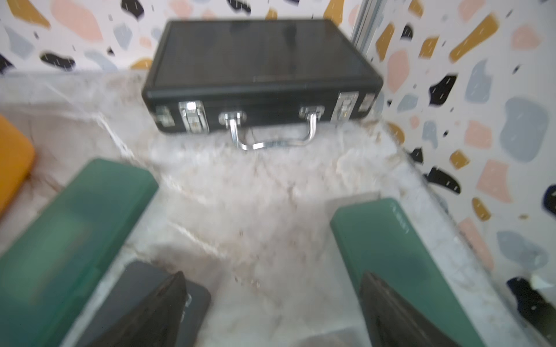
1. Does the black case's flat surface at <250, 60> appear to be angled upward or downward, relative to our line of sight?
up
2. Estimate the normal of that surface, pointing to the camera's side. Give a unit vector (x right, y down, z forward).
(0.07, -0.57, -0.82)
